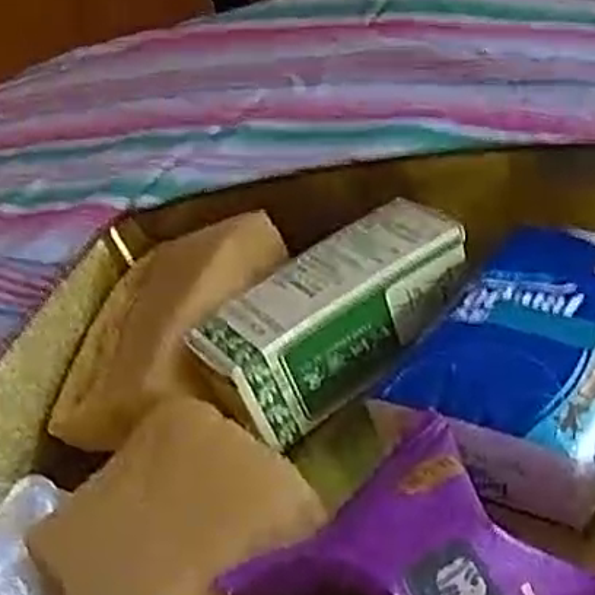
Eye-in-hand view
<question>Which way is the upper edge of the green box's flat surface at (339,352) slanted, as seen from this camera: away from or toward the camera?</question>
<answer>toward the camera</answer>
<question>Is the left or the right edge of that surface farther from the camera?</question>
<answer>the right edge</answer>
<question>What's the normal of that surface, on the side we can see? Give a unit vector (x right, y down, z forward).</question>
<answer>(0.48, 0.34, -0.81)</answer>
